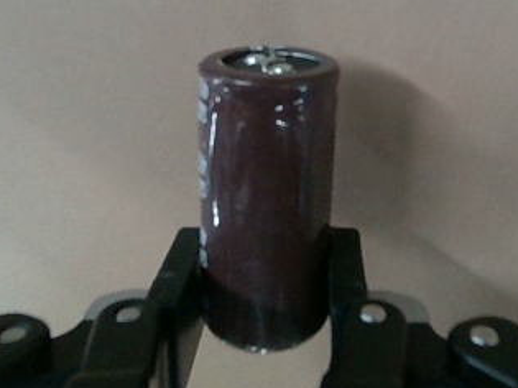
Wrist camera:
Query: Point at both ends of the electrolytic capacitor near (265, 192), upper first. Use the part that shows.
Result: (270, 47) and (259, 351)
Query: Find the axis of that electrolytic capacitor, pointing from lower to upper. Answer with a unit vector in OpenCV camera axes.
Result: [0.03, -0.91, -0.41]
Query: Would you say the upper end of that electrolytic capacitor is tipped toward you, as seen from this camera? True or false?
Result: true
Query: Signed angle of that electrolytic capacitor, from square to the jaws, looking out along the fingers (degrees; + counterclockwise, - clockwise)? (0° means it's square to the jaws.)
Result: -4
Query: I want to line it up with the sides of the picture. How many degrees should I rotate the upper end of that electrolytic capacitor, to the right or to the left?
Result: turn it 2° to the left
